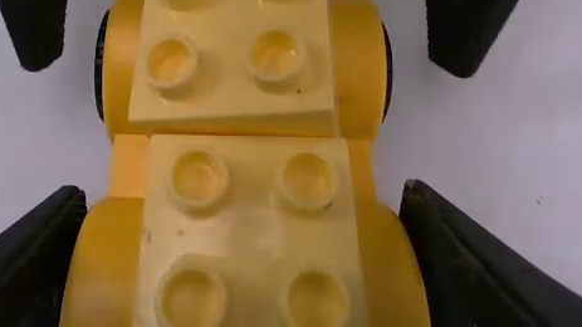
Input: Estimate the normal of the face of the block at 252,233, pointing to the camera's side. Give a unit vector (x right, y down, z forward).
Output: x=0.12, y=-0.20, z=-0.97
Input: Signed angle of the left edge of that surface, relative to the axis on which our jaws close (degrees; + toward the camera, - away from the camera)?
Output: 2
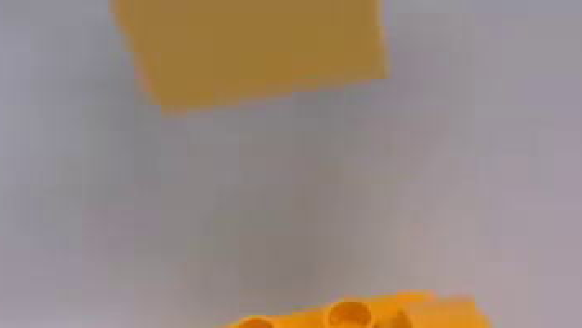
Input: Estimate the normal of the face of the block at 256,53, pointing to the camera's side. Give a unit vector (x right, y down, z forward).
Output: x=0.06, y=0.48, z=-0.87
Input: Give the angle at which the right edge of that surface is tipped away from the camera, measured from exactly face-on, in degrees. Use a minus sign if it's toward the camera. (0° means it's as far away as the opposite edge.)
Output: 1
